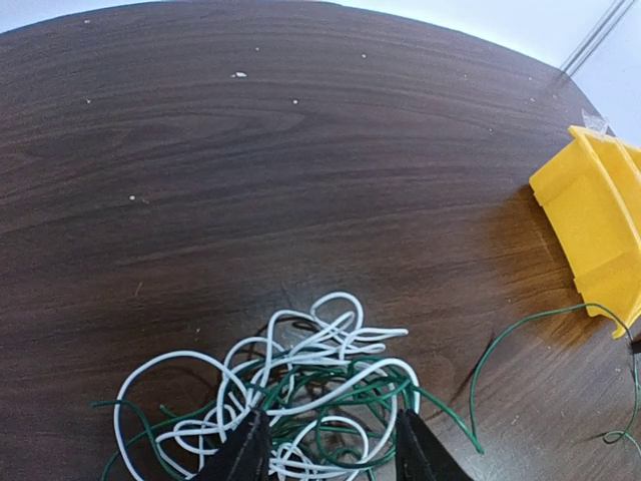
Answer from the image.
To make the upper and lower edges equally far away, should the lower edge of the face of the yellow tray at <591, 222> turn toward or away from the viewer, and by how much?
Turn it toward the viewer by 7 degrees
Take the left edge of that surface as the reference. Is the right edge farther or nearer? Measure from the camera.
Nearer
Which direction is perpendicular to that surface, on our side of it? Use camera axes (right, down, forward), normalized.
[-0.96, 0.14, -0.24]
